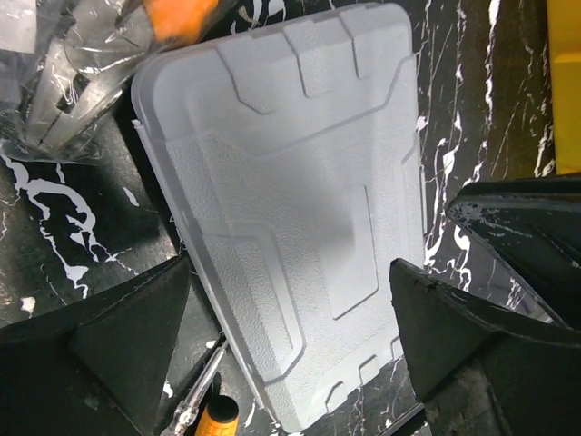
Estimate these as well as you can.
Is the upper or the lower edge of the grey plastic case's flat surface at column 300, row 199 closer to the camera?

Upper.

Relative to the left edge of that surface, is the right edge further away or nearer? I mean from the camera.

Further away.

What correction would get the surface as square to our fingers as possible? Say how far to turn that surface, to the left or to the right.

Turn it left by 36 degrees.

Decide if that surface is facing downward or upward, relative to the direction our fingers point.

Up.

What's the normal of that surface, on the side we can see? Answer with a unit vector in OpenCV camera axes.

x=0.53, y=0.30, z=-0.80

